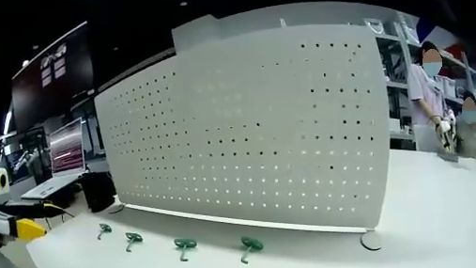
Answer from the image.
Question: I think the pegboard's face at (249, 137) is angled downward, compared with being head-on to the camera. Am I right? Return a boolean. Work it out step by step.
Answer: Normal (right, down, forward): x=-0.32, y=0.15, z=-0.94
Result: True

